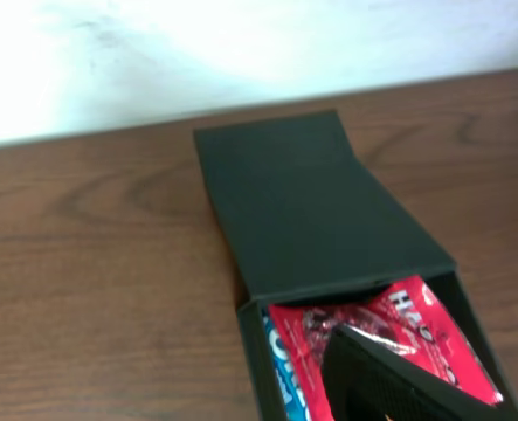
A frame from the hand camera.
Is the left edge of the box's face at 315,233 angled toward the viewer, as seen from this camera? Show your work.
Normal (right, down, forward): [0.10, -0.73, -0.67]
Result: Yep.
